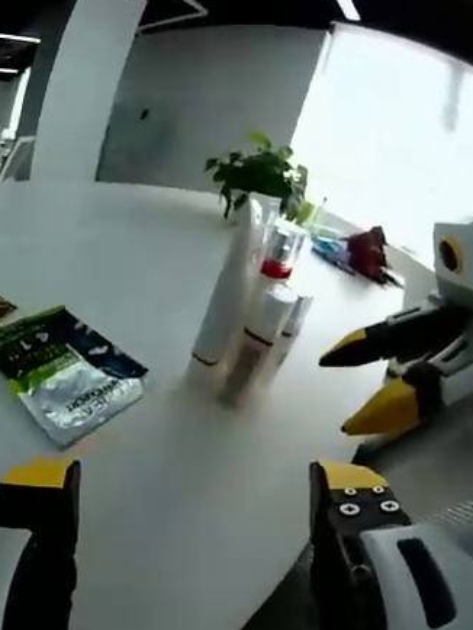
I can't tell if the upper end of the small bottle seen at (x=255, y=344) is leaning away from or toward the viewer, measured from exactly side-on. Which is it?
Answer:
Toward the viewer
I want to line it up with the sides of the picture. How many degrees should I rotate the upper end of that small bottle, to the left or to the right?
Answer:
Turn it to the left by 23 deg
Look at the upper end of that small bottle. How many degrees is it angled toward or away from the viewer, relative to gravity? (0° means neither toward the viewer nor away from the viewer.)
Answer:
Away from the viewer by 3 deg
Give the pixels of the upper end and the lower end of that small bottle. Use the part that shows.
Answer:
(x=281, y=283) and (x=228, y=405)
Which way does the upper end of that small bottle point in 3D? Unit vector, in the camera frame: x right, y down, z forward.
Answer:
x=0.32, y=-0.86, z=-0.39
